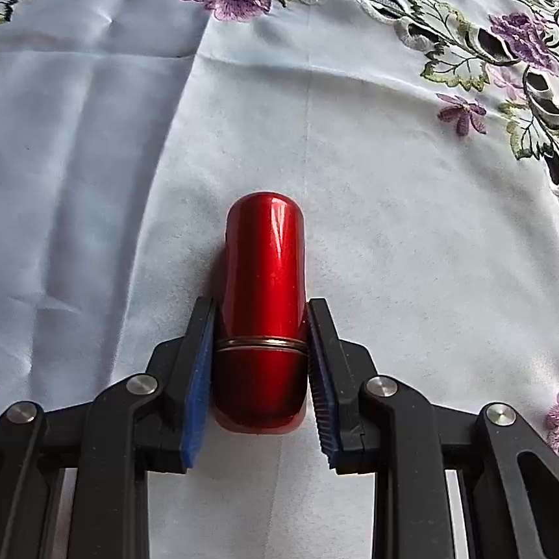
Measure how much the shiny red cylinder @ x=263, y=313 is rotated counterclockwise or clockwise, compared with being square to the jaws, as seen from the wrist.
CW by 2°.
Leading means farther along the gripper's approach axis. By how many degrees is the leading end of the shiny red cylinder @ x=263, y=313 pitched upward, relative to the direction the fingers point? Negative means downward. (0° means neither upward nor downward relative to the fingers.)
49
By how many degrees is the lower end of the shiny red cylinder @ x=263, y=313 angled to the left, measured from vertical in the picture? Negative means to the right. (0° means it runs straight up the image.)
1
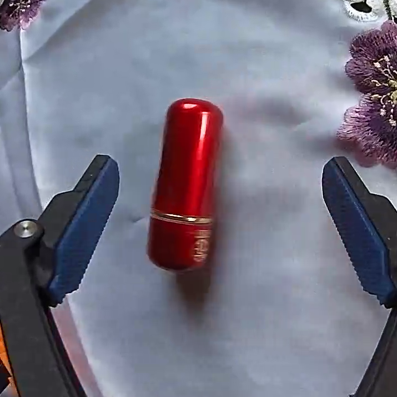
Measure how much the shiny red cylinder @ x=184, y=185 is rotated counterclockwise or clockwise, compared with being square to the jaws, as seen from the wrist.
CW by 8°.
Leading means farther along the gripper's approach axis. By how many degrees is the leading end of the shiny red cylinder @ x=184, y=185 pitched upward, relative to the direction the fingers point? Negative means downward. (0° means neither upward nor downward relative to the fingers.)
57
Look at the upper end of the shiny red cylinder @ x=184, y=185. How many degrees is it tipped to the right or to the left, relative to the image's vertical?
Right by 7°.
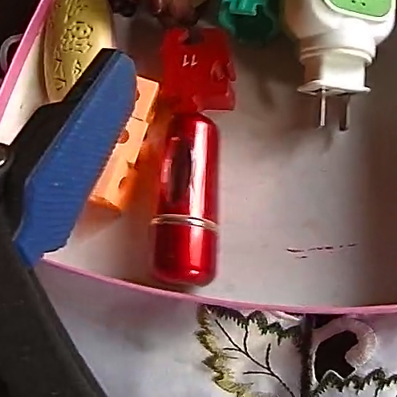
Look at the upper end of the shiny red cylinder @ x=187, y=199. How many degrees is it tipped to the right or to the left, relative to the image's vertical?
Right by 1°.
